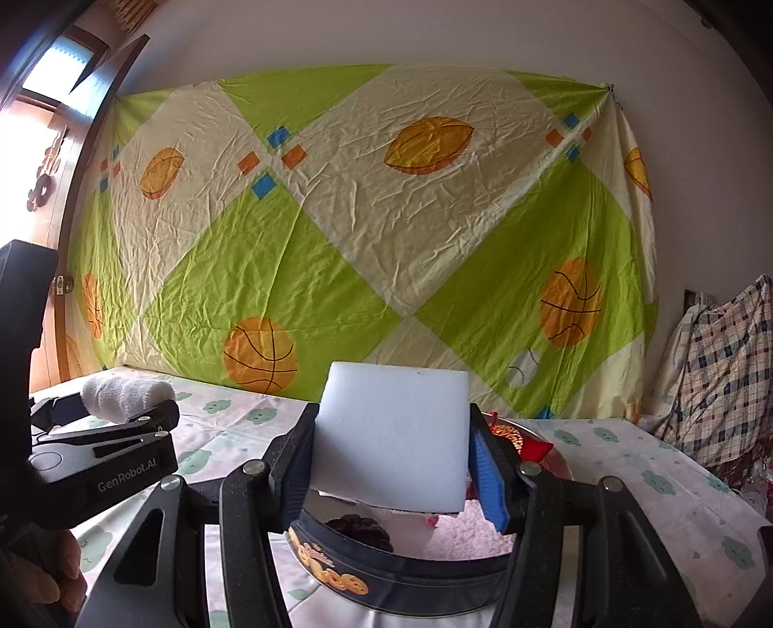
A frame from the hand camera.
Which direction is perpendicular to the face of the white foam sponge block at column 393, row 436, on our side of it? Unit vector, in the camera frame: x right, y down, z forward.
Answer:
x=-0.11, y=-0.59, z=-0.80
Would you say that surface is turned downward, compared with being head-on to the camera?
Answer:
nope
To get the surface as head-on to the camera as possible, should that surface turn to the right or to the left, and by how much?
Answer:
turn it 5 degrees to the right
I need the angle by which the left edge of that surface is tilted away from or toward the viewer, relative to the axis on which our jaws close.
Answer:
6 degrees away from the viewer
